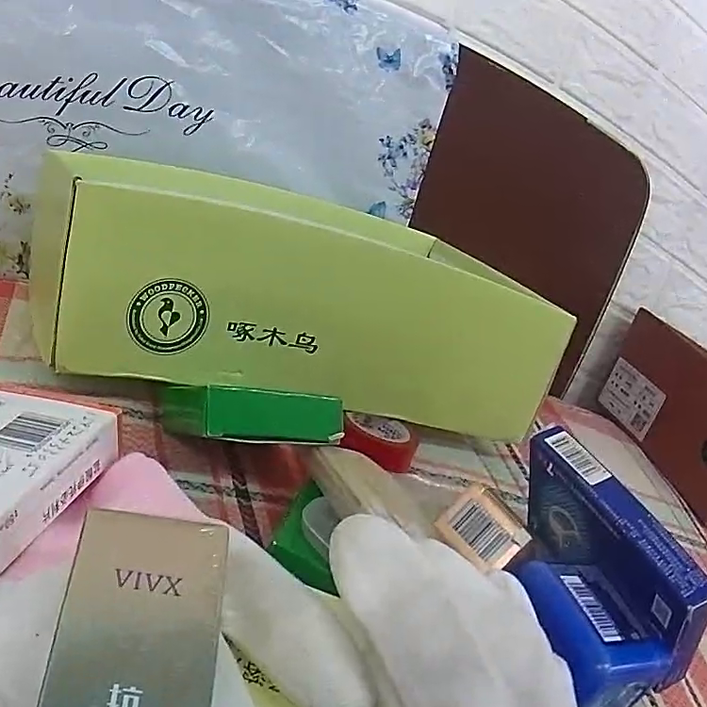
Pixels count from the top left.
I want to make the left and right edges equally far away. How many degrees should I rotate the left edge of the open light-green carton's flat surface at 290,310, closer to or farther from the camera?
Turn it farther from the camera by 22 degrees
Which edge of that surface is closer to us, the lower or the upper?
The upper edge
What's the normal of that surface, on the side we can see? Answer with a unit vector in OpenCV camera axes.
(0.41, 0.42, -0.81)
